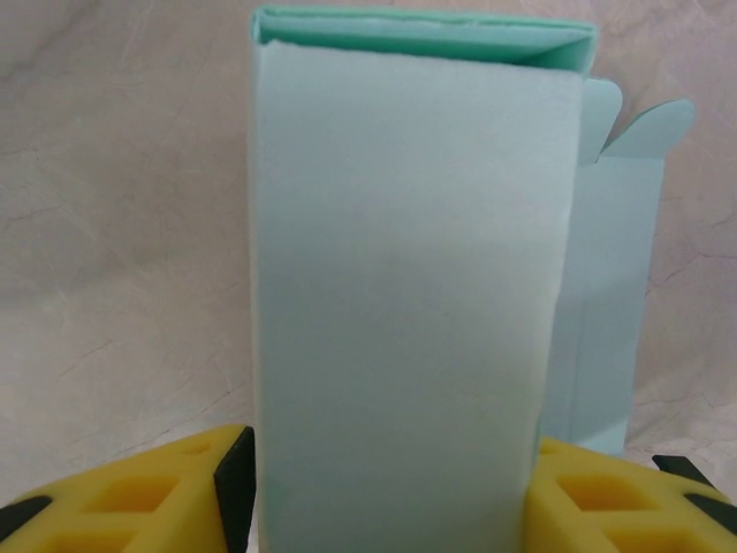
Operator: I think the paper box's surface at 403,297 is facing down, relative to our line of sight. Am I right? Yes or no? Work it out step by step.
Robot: Normal (right, down, forward): [0.05, 0.19, -0.98]
Result: Yes.
